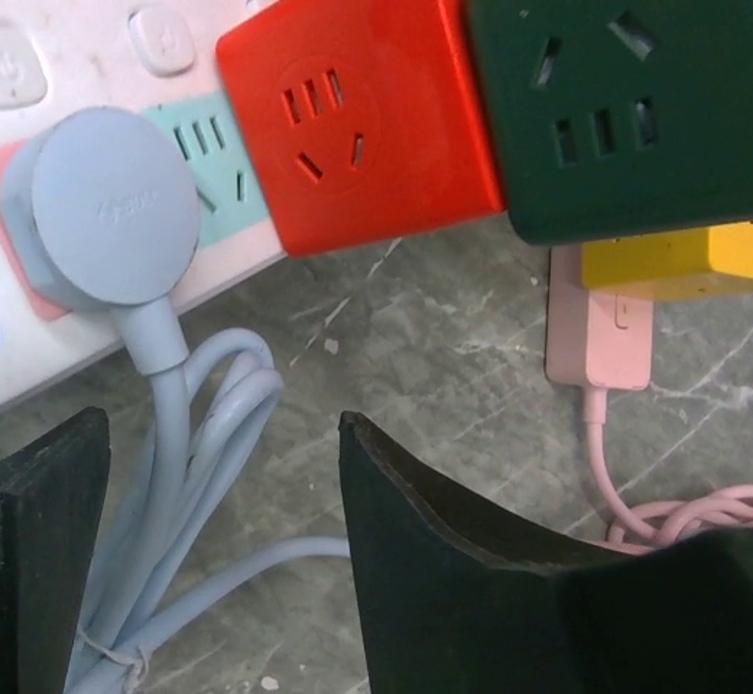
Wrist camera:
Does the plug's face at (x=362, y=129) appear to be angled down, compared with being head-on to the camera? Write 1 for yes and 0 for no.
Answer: 1
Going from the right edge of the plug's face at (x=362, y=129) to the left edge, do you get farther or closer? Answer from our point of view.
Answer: Farther
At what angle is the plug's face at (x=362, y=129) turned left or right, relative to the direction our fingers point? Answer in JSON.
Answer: {"direction": "left", "degrees": 39}
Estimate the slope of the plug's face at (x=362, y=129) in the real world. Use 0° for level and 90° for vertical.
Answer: 69 degrees
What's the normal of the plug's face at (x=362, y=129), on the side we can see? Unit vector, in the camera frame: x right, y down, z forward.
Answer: [-0.48, 0.44, -0.76]
